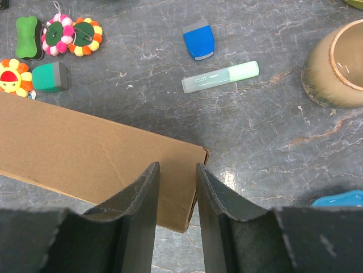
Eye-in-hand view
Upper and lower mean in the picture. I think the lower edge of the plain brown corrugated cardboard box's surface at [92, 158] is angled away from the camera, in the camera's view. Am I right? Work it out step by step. Normal (right, down, forward): x=-0.03, y=-0.37, z=-0.93
Result: nope
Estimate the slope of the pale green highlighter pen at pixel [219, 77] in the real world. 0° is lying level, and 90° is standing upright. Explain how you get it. Ends: left [182, 87]; right [258, 67]
Axis, right to left (right, down, forward): x=-0.97, y=0.23, z=0.13
Up: x=-0.10, y=-0.08, z=-0.99
Result: 2°
